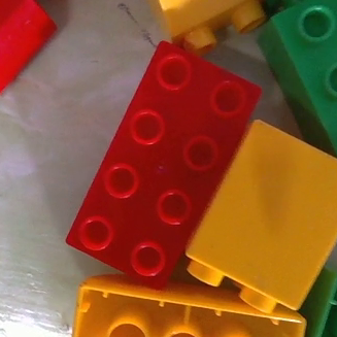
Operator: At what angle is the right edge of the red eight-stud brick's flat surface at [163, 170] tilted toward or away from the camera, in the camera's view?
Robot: 2 degrees toward
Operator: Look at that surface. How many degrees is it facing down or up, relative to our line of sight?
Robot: 1 degree up
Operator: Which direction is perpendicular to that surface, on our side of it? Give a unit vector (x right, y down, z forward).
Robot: x=-0.01, y=-0.03, z=-1.00
